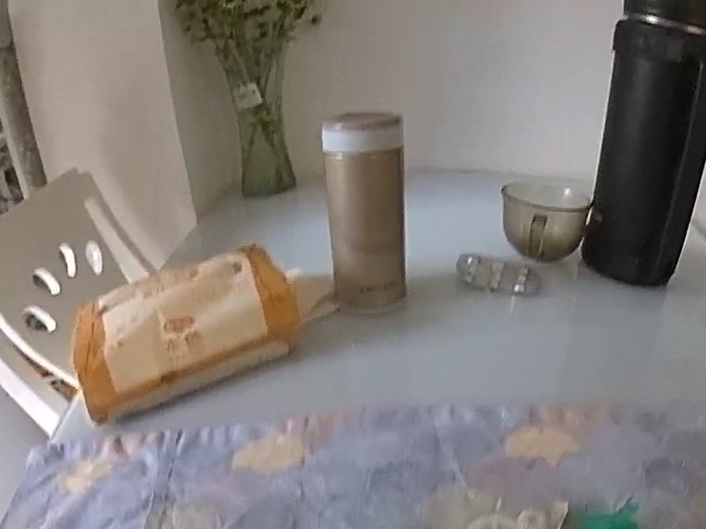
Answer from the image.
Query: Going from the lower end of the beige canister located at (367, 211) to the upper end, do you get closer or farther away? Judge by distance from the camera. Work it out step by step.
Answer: Ends: upper (364, 112); lower (371, 312)
Axis, lower to upper (right, down, forward): x=-0.06, y=-0.90, z=-0.42
Result: Closer
